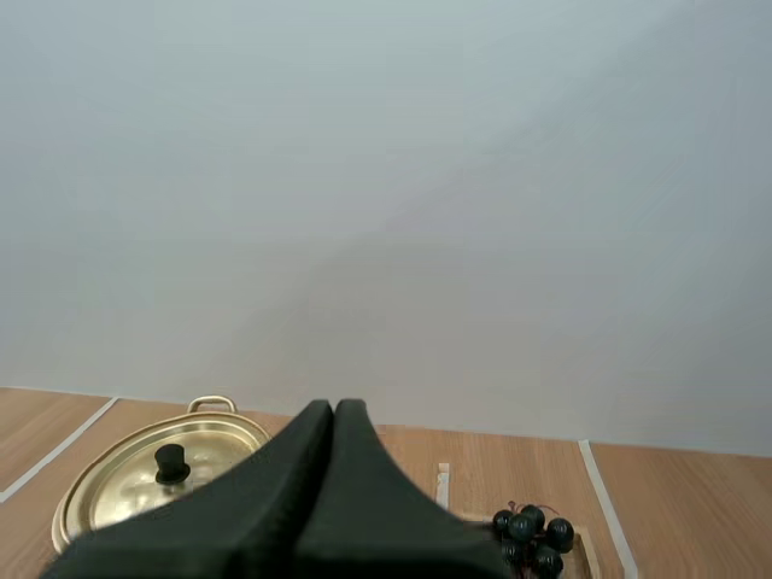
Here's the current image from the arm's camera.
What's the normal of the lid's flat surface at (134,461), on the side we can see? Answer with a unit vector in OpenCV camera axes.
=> (-0.04, -0.94, -0.35)
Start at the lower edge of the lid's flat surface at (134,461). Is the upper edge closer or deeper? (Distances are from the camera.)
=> Deeper
